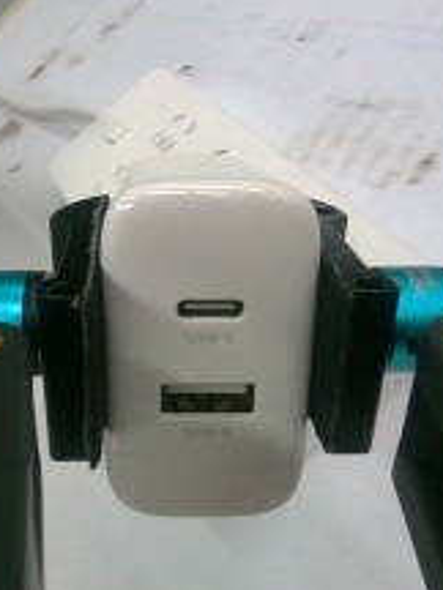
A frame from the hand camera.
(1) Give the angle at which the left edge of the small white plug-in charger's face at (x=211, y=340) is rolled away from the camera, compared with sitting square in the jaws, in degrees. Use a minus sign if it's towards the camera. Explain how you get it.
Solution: Normal (right, down, forward): x=0.10, y=0.25, z=-0.96
Line between the fingertips: x=0.99, y=0.00, z=0.13
Result: 2
